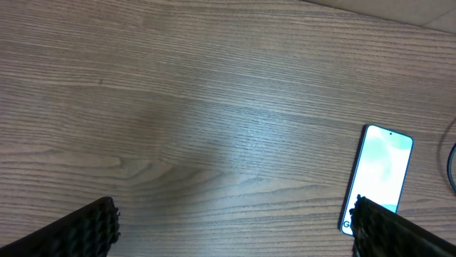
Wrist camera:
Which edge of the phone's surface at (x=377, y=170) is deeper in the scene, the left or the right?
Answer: Right
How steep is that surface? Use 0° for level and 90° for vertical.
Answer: 1 deg
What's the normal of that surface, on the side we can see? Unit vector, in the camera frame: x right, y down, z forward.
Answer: x=0.09, y=-0.03, z=-1.00
